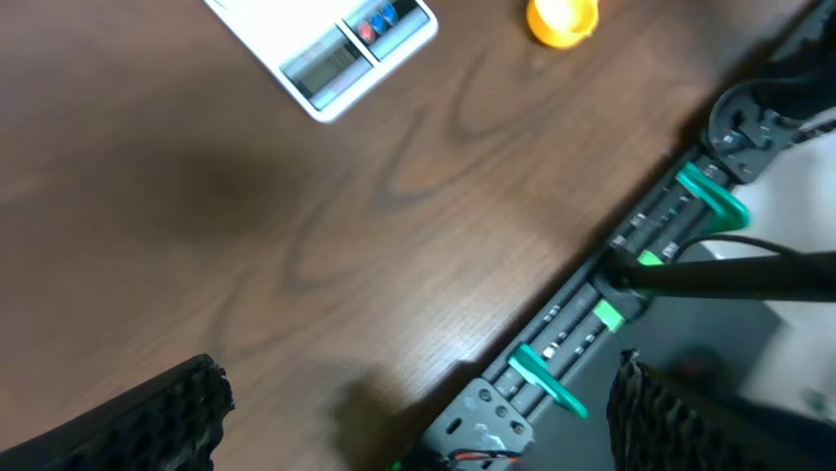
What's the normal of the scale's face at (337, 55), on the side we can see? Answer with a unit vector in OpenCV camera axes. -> x=0.15, y=-0.04, z=-0.99
